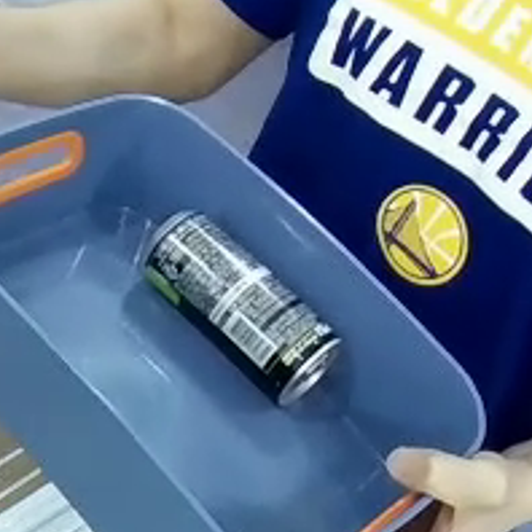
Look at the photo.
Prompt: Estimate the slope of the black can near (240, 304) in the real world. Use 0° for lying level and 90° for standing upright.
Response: 2 deg

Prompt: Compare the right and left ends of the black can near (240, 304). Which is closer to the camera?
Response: the right end

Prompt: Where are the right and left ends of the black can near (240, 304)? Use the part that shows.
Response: (319, 381) and (158, 229)

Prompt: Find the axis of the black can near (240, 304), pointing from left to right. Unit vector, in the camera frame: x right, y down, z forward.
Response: [0.70, 0.64, -0.30]

